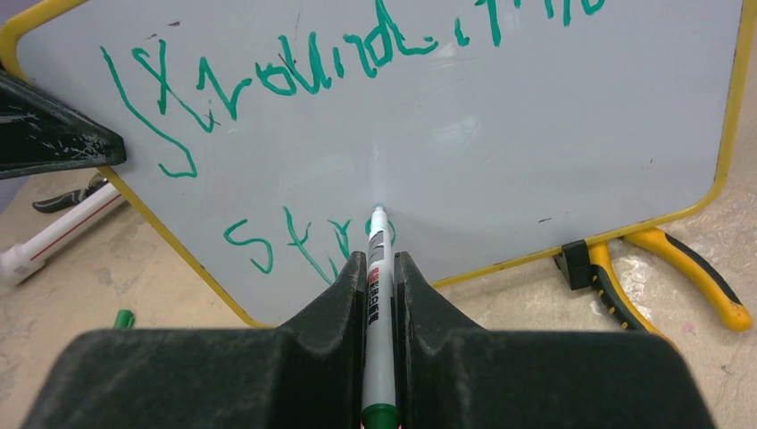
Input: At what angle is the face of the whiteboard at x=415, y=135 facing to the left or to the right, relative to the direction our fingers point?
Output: Right by 2°
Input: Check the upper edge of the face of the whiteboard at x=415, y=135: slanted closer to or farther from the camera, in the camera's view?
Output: Closer
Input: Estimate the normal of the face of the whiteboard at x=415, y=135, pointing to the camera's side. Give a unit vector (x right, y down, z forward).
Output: (0.01, 0.58, -0.81)
